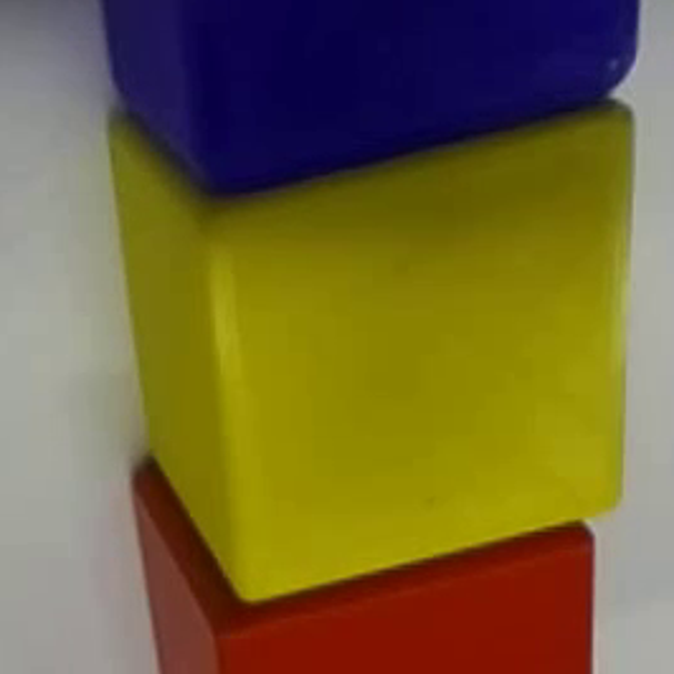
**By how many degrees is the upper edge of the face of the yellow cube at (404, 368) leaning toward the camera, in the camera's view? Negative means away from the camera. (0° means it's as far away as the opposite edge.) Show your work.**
Normal (right, down, forward): (0.32, 0.33, -0.89)
Result: 22

